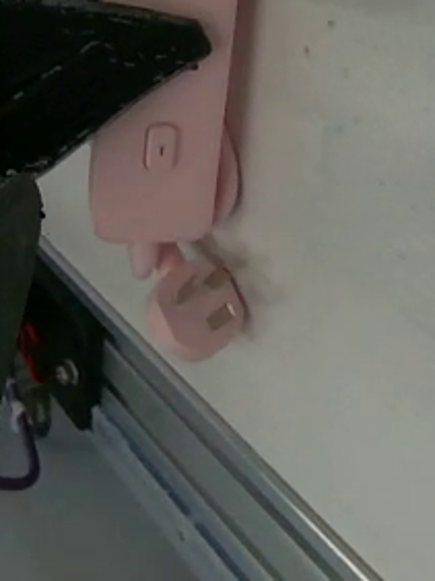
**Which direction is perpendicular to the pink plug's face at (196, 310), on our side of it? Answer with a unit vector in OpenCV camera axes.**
x=0.40, y=-0.03, z=-0.92

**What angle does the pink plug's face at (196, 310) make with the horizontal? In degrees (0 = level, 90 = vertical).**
81 degrees.

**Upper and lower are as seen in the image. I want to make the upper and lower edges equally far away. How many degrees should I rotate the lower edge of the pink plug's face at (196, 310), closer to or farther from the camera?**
Turn it 1 degree farther from the camera.

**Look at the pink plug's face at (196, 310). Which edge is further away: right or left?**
The right edge.

